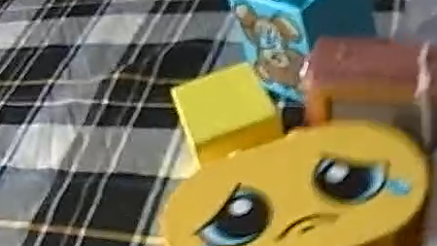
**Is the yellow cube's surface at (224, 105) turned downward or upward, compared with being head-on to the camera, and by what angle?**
47° upward

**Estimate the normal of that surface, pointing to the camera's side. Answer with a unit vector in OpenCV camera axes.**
[-0.22, -0.70, -0.68]

